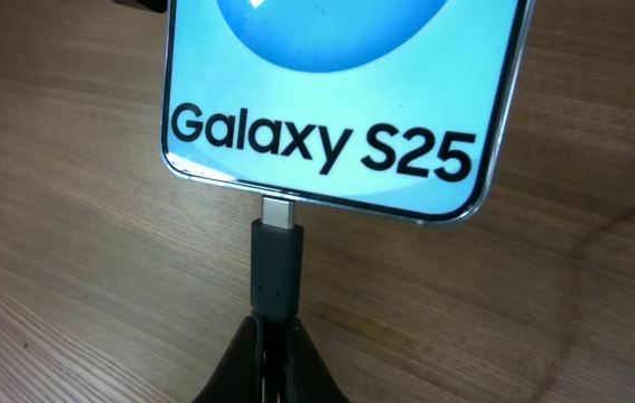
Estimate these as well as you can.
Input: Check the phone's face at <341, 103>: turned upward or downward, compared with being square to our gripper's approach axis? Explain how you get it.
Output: Normal (right, down, forward): x=-0.21, y=0.11, z=-0.97
Fingers: x=-0.10, y=-0.42, z=0.90
Result: up
